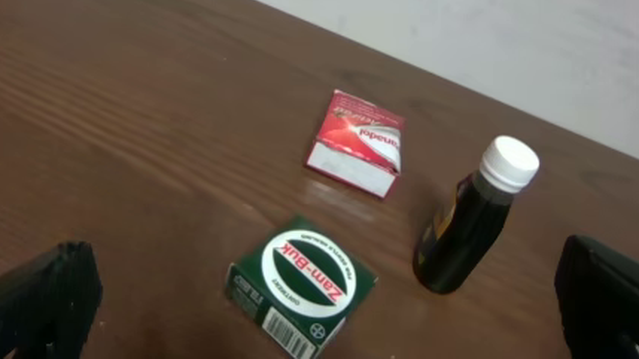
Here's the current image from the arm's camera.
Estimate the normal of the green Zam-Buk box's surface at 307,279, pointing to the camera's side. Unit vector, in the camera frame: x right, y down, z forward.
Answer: x=0.31, y=-0.70, z=-0.64
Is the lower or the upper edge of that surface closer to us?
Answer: Lower
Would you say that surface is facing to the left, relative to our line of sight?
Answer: No
